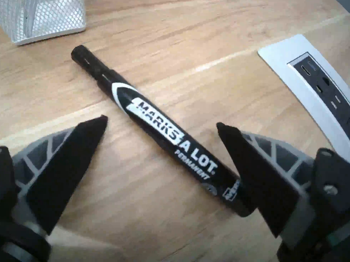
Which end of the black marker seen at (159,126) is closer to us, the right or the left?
Right.
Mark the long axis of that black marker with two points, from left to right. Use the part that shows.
(74,48) and (255,208)
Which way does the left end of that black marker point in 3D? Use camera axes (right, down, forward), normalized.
x=-0.76, y=-0.64, z=0.12
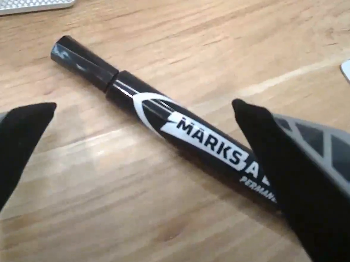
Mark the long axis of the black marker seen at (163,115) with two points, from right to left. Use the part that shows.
(285,191) and (55,43)
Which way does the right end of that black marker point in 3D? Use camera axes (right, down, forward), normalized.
x=0.84, y=0.54, z=0.01
